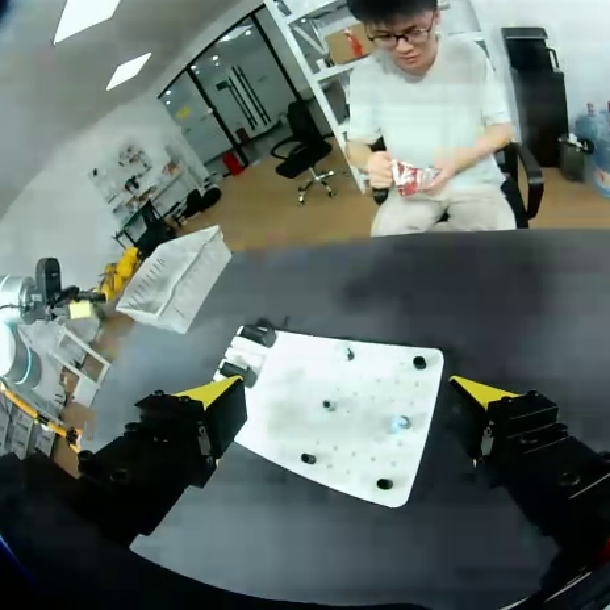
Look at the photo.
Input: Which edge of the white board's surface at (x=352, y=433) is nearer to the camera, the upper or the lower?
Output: The lower edge
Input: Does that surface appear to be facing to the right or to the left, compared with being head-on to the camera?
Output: Left
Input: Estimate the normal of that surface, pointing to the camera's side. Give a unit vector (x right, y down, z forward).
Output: [-0.49, -0.59, -0.65]
